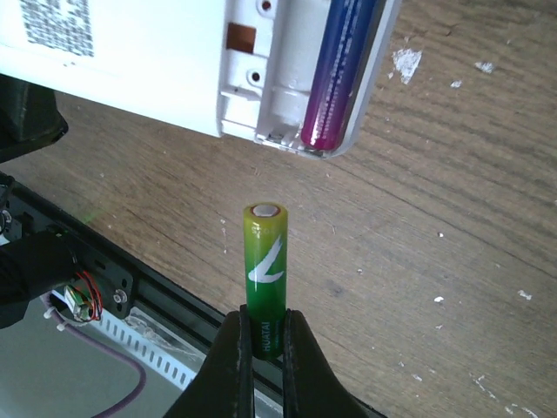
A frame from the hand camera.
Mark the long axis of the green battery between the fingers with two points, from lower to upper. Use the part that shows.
x=267, y=359 and x=266, y=202
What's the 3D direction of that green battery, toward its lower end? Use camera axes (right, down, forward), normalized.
[-0.01, 0.90, 0.43]
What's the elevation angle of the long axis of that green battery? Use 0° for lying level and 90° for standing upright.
7°
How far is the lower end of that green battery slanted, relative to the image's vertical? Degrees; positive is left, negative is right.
0
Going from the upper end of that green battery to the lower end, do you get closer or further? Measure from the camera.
Further
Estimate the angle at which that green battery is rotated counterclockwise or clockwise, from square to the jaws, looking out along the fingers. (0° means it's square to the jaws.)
Clockwise by 1°
